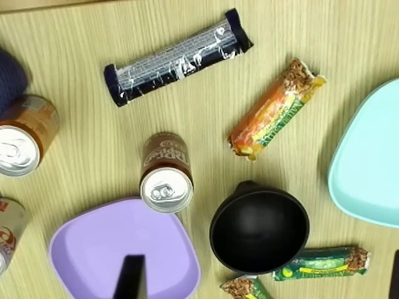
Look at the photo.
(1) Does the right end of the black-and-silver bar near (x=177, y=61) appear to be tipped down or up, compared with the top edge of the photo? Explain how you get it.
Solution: Ends: right (x=247, y=28); left (x=109, y=94)
Result: Up
